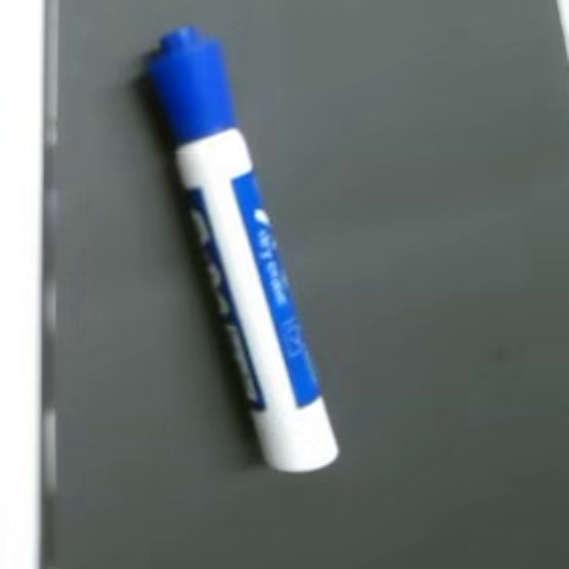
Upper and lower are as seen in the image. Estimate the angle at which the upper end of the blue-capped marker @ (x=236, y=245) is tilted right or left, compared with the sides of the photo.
16° left
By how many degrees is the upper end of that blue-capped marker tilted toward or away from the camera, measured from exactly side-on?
12° toward
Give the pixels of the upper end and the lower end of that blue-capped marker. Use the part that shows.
(x=176, y=30) and (x=300, y=473)
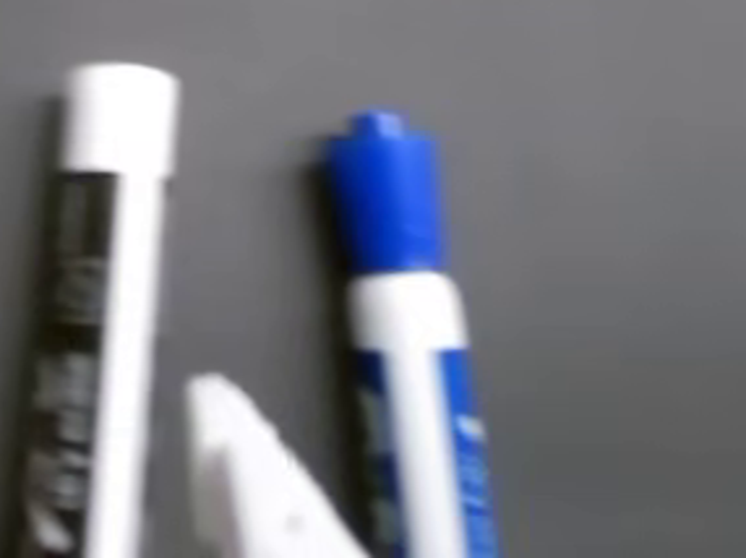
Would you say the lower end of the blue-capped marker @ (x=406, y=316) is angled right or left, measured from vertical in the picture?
right
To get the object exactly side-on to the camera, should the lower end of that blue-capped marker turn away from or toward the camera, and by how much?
turn it 1° away from the camera
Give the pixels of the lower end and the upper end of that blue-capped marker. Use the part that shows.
(x=445, y=556) and (x=372, y=112)
